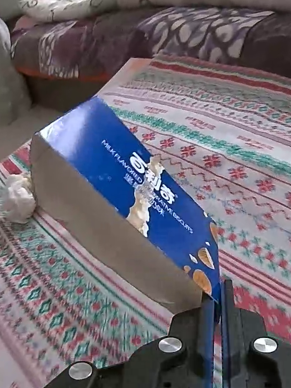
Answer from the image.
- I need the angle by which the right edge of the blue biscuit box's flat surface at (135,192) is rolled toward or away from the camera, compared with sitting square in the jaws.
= 54 deg away
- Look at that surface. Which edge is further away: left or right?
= Right
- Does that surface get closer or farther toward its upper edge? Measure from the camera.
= Farther
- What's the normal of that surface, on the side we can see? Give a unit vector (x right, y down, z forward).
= (0.69, -0.50, -0.52)
